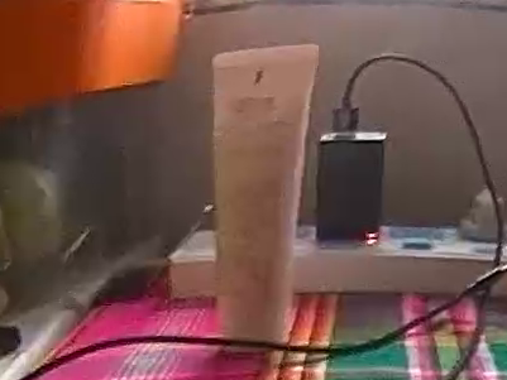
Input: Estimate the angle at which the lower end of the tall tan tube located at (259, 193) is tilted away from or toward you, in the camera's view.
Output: 4 deg away
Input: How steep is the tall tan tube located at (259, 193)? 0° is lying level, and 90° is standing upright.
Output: 84 deg
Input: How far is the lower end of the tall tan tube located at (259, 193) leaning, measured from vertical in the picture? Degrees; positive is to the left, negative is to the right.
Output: 2
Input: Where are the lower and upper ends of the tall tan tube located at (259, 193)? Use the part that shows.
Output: (257, 343) and (269, 46)
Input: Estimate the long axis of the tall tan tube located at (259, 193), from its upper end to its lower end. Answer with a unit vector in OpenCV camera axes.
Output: [0.02, 1.00, 0.07]
